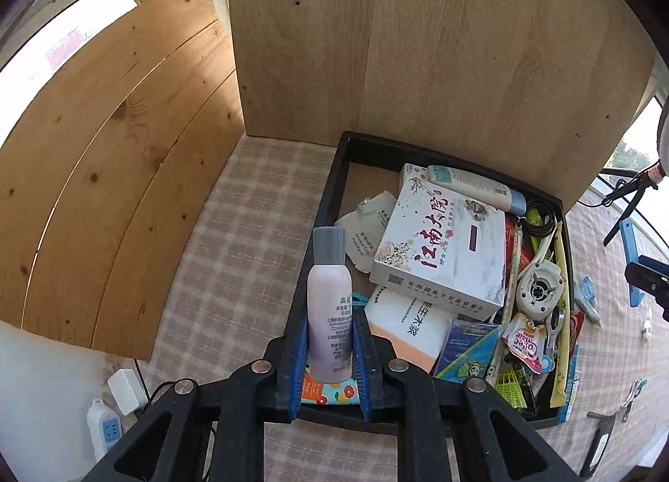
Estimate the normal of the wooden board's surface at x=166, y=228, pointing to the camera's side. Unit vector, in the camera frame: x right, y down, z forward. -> [0.94, 0.13, -0.30]
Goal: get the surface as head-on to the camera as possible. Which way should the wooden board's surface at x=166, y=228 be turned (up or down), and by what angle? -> Turn it up by 6°
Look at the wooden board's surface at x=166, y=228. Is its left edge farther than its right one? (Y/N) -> N
